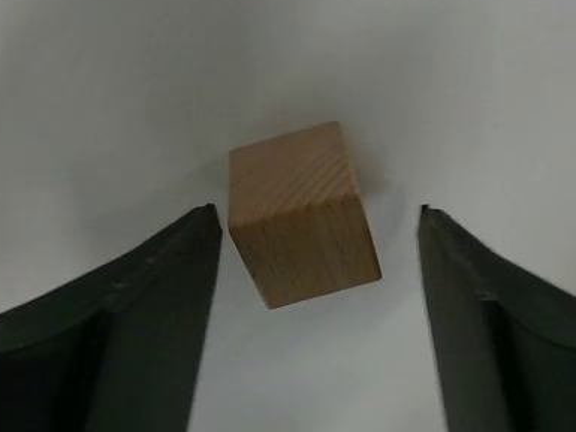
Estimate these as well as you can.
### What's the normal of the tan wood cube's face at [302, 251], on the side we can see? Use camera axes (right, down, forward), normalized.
(0.06, 0.65, -0.76)

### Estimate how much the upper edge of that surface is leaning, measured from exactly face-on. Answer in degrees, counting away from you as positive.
-44

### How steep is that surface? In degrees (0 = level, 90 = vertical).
1 degree

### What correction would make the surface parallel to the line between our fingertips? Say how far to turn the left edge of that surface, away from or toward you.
turn it 7 degrees away from me

